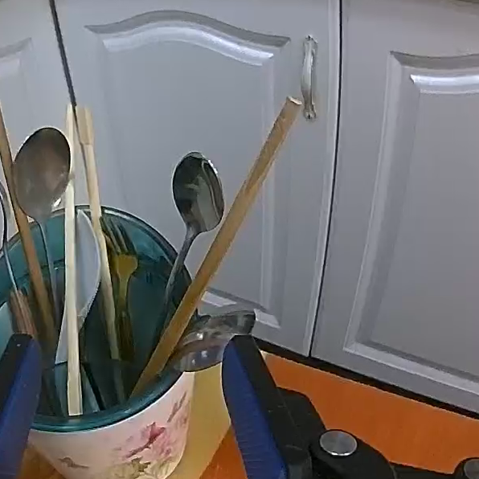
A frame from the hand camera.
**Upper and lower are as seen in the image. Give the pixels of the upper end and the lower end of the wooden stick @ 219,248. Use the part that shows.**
294,98 and 137,395

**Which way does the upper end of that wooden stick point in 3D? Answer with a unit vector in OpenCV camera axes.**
(0.42, -0.78, -0.46)

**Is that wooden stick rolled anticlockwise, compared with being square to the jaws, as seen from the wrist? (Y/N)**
N

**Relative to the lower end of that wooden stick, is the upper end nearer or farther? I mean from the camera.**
nearer

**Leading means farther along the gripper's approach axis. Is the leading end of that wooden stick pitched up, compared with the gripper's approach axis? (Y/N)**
N

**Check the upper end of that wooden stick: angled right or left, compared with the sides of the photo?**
right

